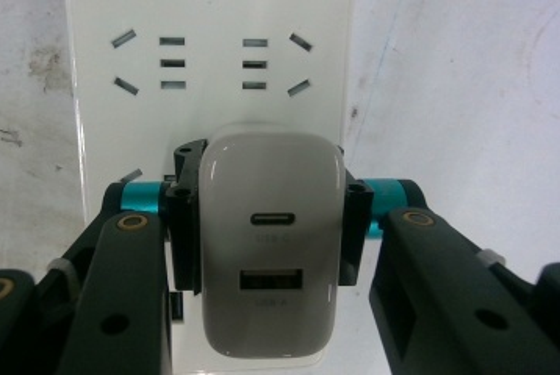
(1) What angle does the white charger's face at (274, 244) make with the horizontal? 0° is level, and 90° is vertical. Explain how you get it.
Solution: Normal (right, down, forward): (0.19, 0.18, -0.97)
Up: (0.22, 0.21, -0.95)
Result: 3 degrees
